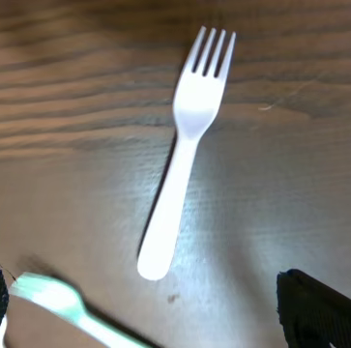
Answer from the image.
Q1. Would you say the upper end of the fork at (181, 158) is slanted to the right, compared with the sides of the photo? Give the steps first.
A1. Ends: upper (213, 28); lower (150, 280)
Result: yes

